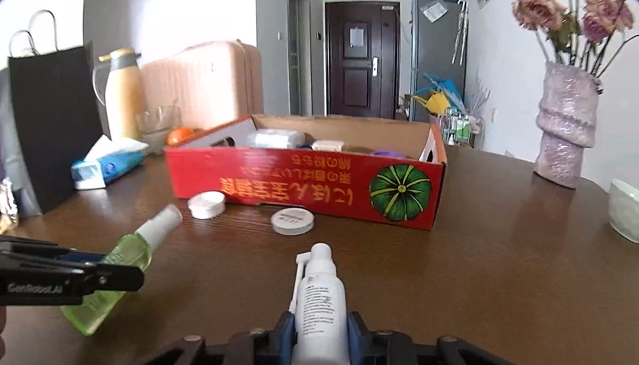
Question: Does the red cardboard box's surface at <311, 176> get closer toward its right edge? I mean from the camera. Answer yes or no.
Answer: Yes.

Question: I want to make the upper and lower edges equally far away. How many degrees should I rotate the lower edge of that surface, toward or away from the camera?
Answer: Turn it 23 degrees toward the camera.

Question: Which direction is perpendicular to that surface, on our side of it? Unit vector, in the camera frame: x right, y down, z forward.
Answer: (-0.30, 0.38, -0.87)

